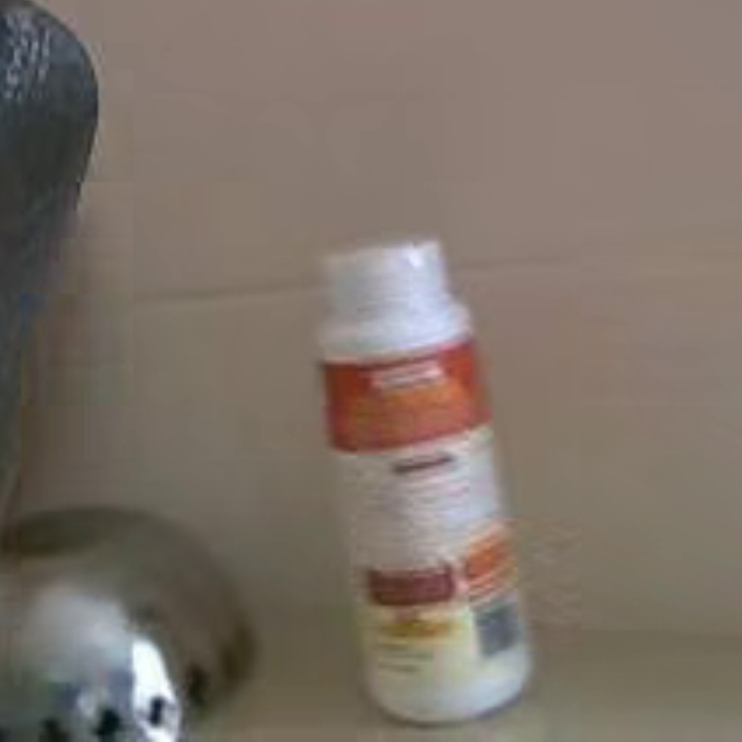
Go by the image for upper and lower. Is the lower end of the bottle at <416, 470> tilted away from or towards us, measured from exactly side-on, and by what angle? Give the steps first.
Ends: lower <457, 721>; upper <378, 246>
Axis, upper to lower (right, down, forward): [0.17, 0.98, 0.06]
Result: Away by 8 deg
